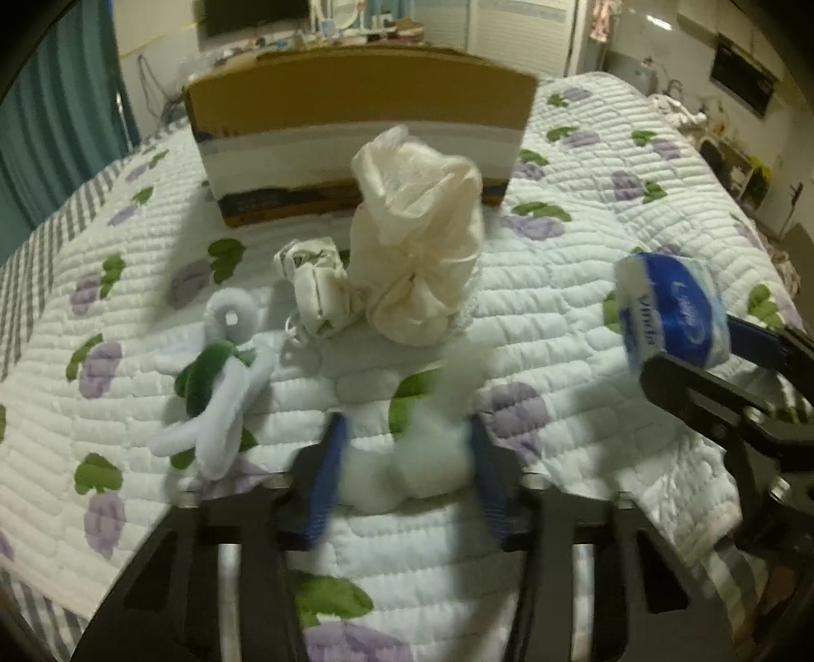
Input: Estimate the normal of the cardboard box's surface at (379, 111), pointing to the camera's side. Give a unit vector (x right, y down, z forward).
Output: x=0.21, y=0.81, z=-0.54
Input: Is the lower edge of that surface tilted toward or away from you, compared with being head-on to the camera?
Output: away
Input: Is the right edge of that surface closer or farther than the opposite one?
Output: farther
